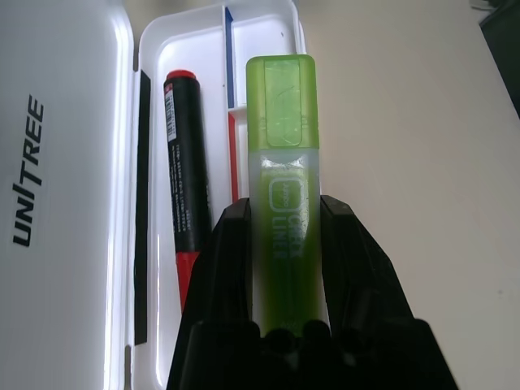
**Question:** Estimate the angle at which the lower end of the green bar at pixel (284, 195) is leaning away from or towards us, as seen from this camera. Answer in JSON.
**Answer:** {"direction": "towards", "degrees": 1}

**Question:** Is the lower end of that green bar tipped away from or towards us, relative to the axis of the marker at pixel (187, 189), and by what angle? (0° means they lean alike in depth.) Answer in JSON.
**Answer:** {"direction": "away", "degrees": 12}

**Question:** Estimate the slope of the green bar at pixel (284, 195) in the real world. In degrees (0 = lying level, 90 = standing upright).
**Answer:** 12 deg.

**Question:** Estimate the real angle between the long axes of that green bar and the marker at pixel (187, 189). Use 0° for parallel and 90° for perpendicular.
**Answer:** 13 deg.

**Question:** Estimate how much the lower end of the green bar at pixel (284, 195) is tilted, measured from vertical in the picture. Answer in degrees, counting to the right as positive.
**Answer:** 1

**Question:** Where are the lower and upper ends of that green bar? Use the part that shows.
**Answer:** (287, 335) and (280, 55)

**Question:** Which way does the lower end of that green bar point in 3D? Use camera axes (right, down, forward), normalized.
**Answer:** x=0.02, y=1.00, z=-0.02

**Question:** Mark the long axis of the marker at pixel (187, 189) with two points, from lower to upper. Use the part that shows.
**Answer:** (190, 307) and (186, 70)

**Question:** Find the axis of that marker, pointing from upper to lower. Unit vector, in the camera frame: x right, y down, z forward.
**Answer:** x=0.07, y=0.97, z=-0.24

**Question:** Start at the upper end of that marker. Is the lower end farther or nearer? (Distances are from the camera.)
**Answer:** Nearer.

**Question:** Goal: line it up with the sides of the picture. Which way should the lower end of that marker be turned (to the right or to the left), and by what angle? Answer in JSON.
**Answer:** {"turn": "left", "degrees": 1}

